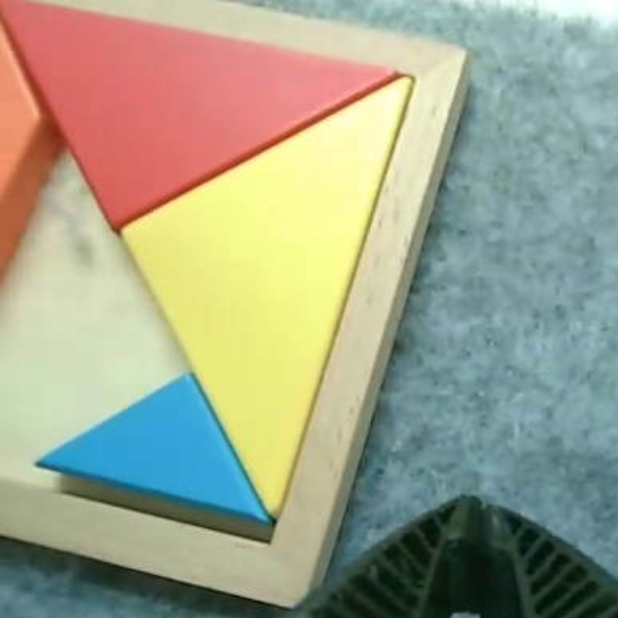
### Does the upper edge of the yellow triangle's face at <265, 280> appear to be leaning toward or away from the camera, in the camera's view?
away

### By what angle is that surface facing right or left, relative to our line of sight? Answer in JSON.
{"direction": "left", "degrees": 20}

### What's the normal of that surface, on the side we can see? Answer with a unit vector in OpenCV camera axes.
x=-0.27, y=-0.30, z=-0.91

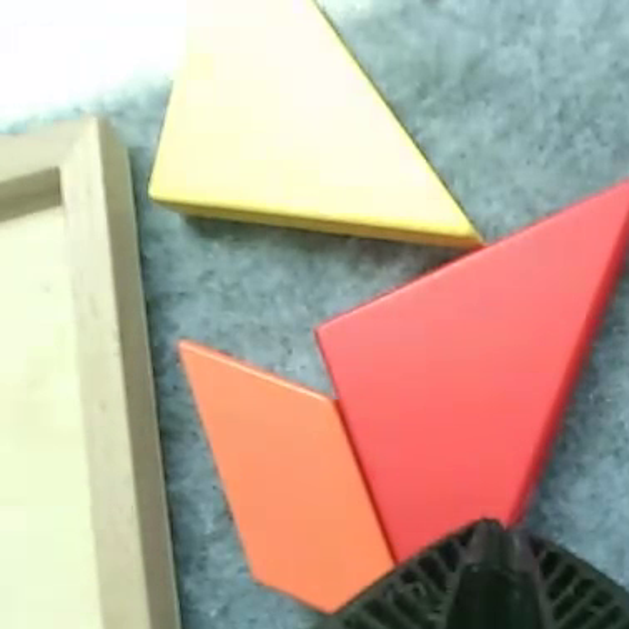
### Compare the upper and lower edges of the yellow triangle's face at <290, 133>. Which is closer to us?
lower

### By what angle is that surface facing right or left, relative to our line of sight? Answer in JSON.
{"direction": "left", "degrees": 30}

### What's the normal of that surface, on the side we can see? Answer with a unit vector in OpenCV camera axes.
x=-0.43, y=-0.27, z=-0.86

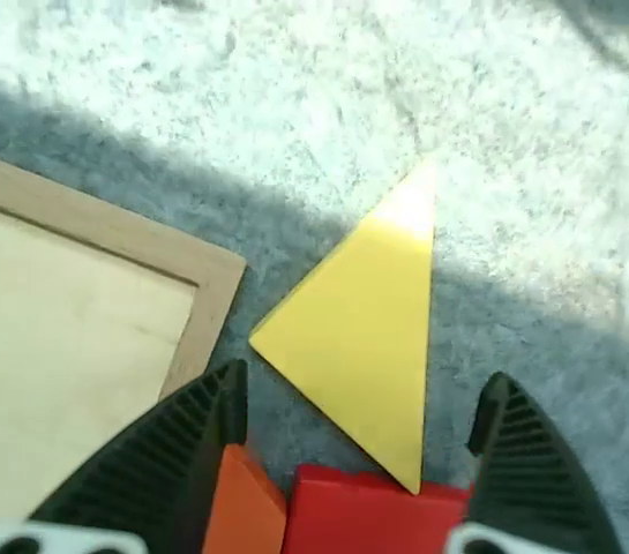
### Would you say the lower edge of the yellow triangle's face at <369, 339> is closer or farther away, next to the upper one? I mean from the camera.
farther away

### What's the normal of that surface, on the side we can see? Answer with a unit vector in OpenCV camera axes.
x=0.06, y=0.21, z=-0.98

